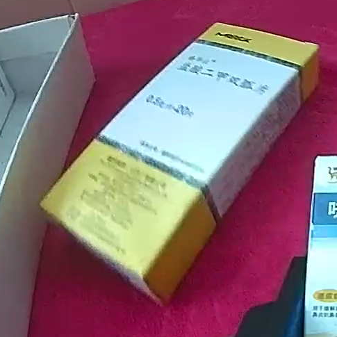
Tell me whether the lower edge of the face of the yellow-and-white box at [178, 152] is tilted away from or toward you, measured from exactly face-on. toward
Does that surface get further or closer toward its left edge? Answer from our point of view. further
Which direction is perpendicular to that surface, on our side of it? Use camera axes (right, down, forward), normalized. (-0.30, -0.62, -0.72)
